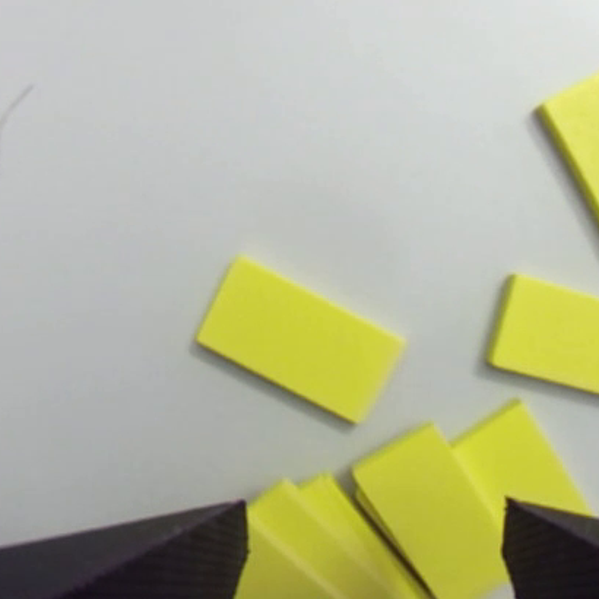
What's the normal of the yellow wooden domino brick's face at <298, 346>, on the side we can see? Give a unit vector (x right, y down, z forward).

[-0.06, 0.08, -1.00]

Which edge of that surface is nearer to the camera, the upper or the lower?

Upper.

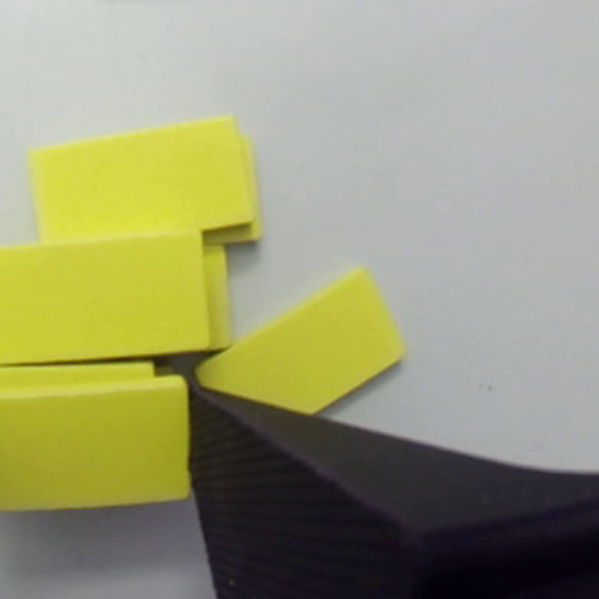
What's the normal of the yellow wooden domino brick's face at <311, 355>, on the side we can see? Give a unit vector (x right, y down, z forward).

[0.24, 0.08, -0.97]

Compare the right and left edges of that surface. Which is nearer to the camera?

Left.

